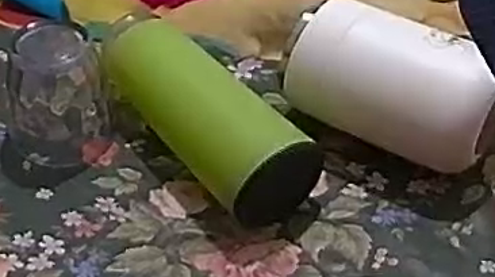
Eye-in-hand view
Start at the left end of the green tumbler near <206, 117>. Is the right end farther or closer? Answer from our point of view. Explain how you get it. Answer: Ends: right <298, 205>; left <116, 26>
Axis, left to right (right, down, forward): [0.59, 0.59, -0.55]
Result: closer
